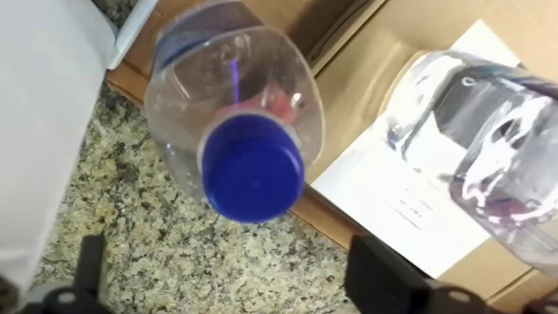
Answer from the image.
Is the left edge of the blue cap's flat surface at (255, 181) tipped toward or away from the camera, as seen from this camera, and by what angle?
10° toward the camera
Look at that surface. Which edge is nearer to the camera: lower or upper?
The upper edge
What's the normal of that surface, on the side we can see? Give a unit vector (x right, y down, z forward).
[0.20, 0.35, -0.92]
